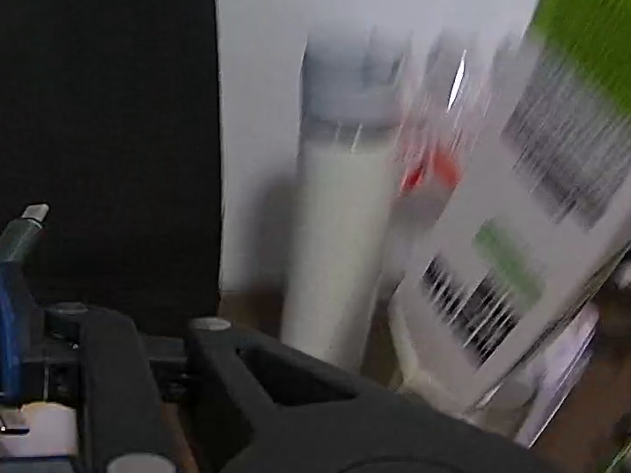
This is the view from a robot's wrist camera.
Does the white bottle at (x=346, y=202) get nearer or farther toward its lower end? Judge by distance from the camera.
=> farther
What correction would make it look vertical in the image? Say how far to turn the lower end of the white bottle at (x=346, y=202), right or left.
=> turn it right by 7°
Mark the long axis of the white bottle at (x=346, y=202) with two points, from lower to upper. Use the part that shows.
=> (x=317, y=364) and (x=359, y=37)
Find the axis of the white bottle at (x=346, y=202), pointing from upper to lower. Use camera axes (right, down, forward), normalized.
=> [-0.11, 0.90, 0.43]
